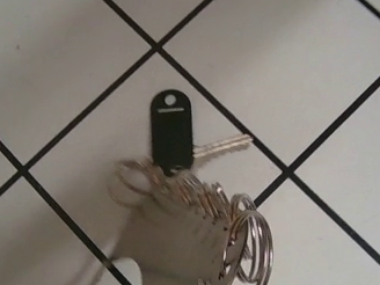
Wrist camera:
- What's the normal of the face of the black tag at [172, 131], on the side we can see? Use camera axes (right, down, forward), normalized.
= (-0.10, -0.29, -0.95)
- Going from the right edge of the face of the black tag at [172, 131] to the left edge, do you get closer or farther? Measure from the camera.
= farther
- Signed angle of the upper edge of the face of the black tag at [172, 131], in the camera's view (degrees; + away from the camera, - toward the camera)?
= 19
